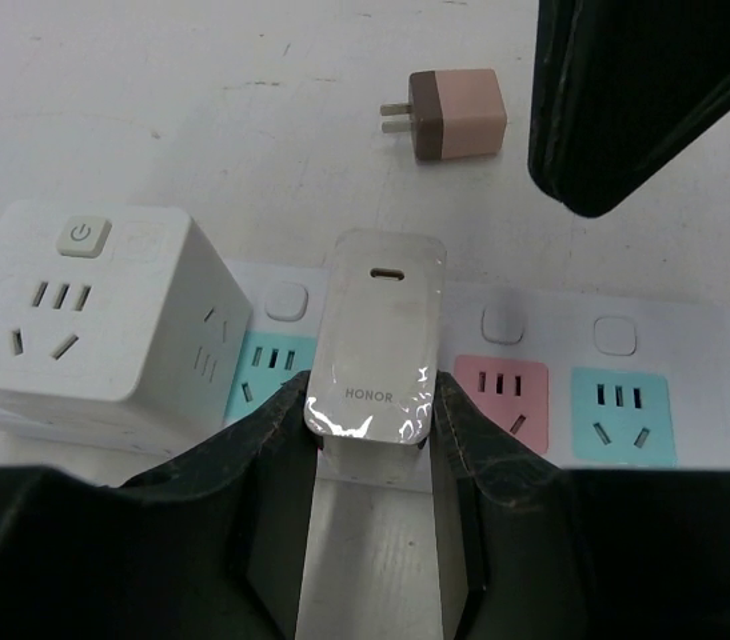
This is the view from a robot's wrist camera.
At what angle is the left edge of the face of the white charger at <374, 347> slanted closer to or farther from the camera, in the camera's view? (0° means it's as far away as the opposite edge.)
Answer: farther by 3°
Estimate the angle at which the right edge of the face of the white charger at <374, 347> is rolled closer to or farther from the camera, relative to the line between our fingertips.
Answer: 0°
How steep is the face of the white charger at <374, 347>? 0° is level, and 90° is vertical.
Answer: 2°
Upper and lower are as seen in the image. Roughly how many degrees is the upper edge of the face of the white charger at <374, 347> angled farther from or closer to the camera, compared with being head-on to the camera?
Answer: farther by 23°
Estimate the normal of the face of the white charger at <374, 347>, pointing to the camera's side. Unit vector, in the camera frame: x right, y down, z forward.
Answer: (-0.06, -0.43, -0.90)
